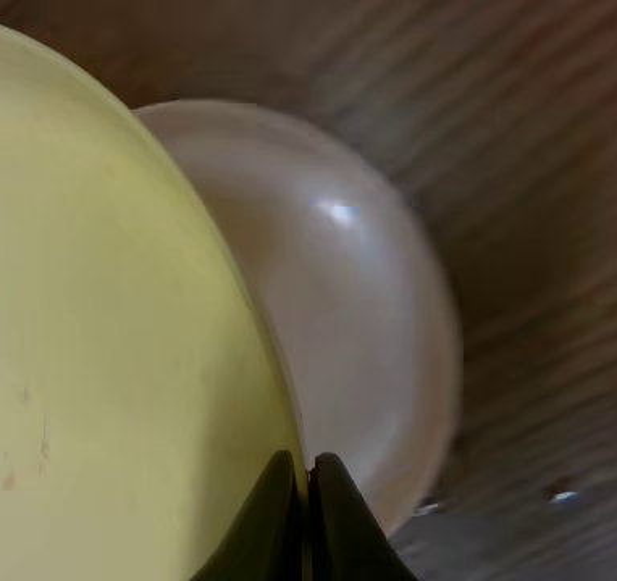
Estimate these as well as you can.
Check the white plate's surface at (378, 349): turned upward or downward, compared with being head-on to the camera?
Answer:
down
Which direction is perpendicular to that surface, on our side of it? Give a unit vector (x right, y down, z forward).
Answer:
(-0.17, 0.11, -0.98)
